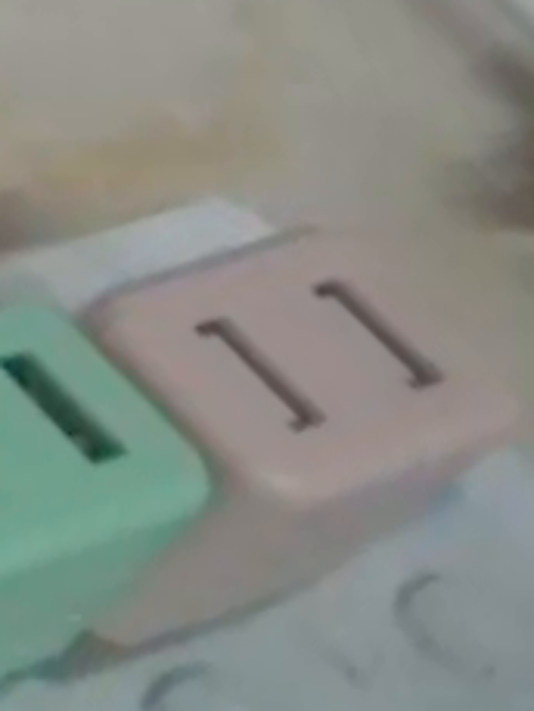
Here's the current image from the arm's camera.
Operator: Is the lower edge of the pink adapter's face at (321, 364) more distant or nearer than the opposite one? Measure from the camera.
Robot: nearer
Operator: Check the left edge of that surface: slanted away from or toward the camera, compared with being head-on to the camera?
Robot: toward the camera
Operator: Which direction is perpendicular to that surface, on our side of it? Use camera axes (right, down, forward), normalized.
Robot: [0.56, -0.55, -0.63]
